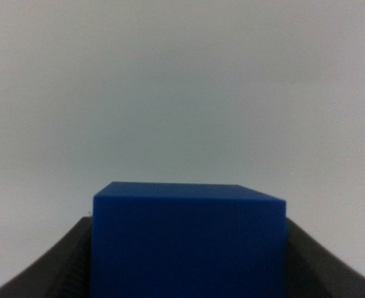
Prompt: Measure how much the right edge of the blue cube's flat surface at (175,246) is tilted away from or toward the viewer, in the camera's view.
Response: 6 deg away from the viewer

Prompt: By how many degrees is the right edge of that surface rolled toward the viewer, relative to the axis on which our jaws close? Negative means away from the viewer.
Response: -4

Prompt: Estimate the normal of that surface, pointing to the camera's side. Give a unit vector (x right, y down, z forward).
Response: x=0.13, y=-0.11, z=-0.99

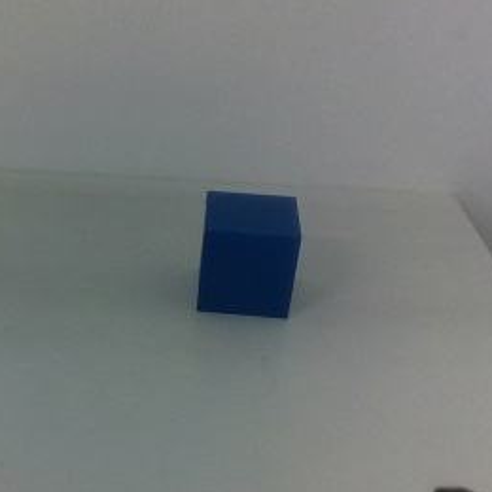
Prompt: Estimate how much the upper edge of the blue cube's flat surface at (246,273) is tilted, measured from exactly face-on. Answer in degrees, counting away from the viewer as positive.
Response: -39

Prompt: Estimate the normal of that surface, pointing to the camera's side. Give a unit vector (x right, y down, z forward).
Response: x=-0.03, y=0.61, z=-0.79

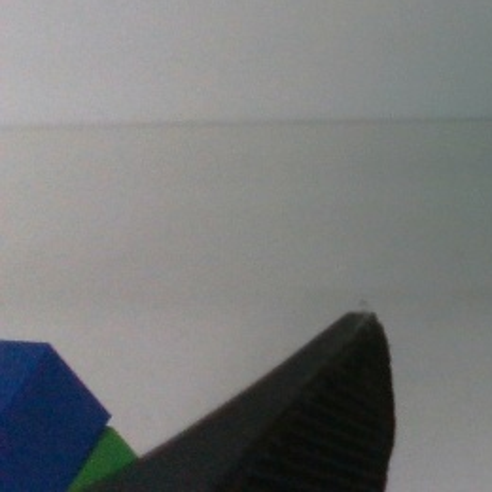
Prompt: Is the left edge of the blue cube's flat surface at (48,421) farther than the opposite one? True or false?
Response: false

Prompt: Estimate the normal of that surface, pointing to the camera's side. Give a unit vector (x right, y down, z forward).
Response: x=0.83, y=-0.04, z=-0.56

